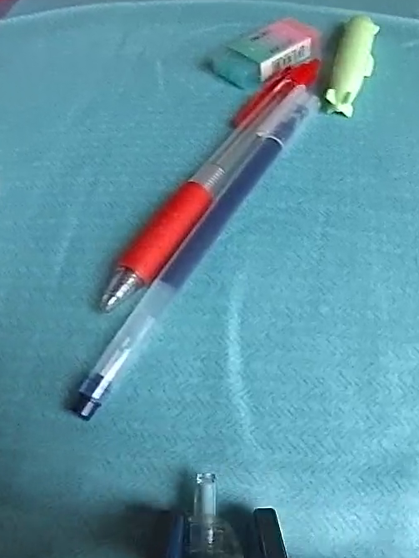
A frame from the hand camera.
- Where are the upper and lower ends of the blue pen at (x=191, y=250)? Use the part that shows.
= (x=312, y=93) and (x=78, y=416)
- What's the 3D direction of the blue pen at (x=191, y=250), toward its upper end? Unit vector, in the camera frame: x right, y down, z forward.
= [0.52, -0.77, 0.37]
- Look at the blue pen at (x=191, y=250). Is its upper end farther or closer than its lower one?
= farther
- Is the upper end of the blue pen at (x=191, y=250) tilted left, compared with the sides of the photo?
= no
